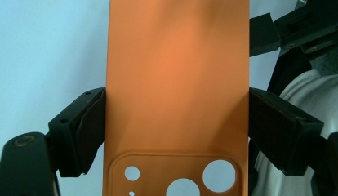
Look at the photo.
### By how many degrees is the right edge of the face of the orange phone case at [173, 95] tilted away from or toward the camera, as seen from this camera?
3° away

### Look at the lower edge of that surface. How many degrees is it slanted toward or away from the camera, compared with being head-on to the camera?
3° toward

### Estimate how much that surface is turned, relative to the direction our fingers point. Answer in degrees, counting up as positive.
21

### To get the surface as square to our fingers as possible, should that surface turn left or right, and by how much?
0°

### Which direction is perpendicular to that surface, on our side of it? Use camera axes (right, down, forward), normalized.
x=0.03, y=-0.04, z=-1.00

